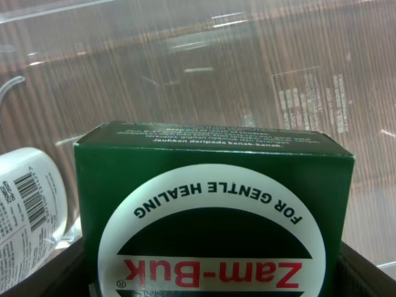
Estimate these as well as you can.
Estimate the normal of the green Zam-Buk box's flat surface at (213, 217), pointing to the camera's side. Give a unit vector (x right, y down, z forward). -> x=-0.04, y=0.25, z=-0.97
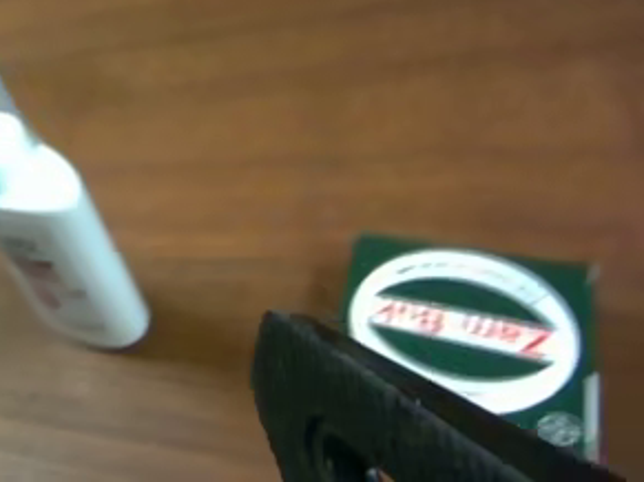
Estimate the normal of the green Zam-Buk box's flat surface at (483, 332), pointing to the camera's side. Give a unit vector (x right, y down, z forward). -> x=-0.10, y=-0.60, z=-0.79
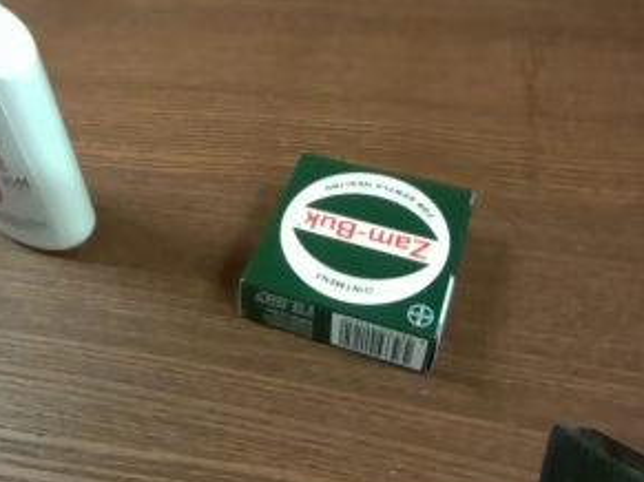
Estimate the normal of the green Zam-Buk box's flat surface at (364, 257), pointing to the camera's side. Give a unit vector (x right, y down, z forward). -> x=0.01, y=-0.59, z=-0.81
